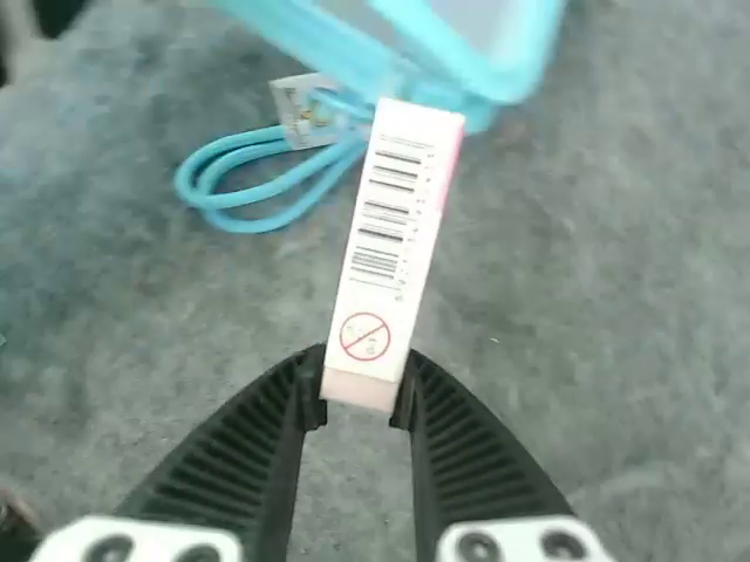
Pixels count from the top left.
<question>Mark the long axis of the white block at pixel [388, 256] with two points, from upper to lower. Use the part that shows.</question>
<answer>[424, 105] and [352, 403]</answer>
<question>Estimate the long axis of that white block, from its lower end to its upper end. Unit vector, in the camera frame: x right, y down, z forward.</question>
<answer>[0.22, -0.94, -0.26]</answer>
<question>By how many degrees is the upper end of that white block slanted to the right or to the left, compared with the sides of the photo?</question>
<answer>14 deg to the right</answer>
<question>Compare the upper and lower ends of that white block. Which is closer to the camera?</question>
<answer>the upper end</answer>
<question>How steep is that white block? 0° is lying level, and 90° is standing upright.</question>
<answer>14 deg</answer>
